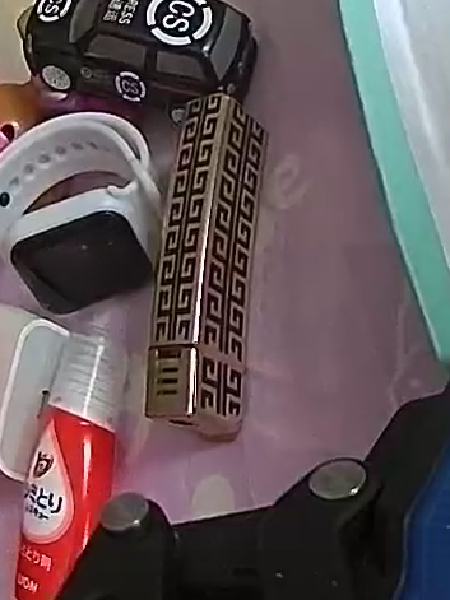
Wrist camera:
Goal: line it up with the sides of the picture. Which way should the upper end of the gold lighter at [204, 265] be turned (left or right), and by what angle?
turn it left by 8°
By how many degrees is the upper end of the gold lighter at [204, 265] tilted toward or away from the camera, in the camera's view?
away by 22°
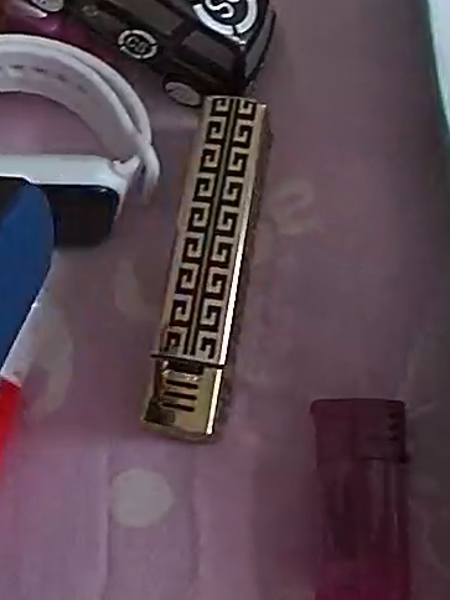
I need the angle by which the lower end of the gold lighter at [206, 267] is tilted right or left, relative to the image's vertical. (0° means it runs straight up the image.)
left by 9°
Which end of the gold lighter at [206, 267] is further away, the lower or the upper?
upper
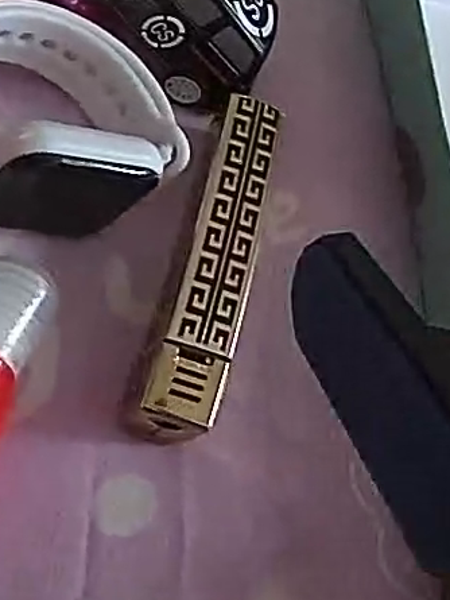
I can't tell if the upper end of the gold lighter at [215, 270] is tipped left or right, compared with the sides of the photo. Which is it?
right
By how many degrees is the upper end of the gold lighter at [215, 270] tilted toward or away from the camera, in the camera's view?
away by 25°
